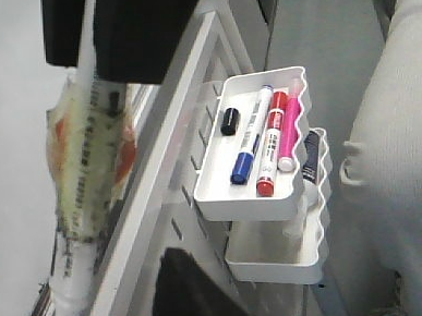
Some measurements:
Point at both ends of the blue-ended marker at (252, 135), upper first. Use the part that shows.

(268, 85) and (236, 184)

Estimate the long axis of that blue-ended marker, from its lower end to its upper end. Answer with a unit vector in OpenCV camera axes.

x=0.25, y=-0.67, z=0.69

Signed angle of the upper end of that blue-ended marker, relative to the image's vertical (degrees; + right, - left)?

18

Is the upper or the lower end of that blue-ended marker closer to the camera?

The lower end

